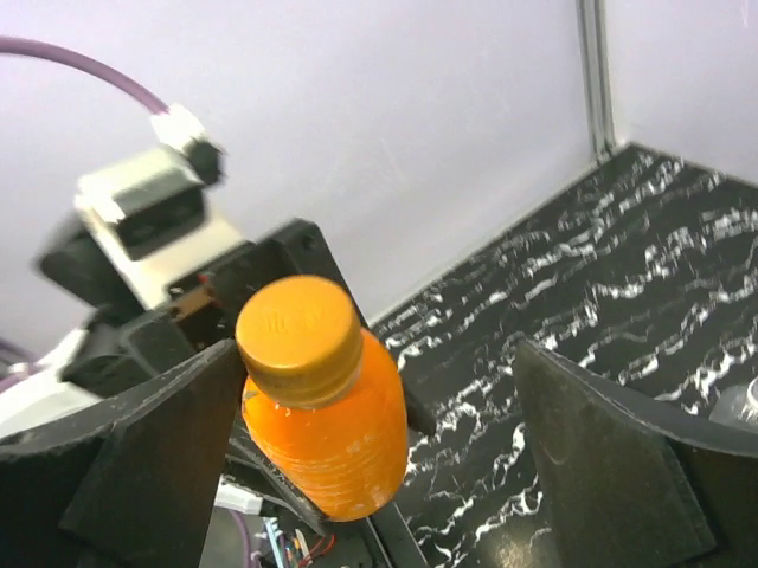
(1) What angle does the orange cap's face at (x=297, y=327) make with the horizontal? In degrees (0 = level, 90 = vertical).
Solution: 20°
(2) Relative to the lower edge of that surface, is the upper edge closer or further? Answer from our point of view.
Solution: Further
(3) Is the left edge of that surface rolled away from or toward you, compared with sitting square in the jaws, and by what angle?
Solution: 2° away from me
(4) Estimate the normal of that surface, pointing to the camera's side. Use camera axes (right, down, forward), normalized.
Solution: [-0.05, -0.67, -0.74]
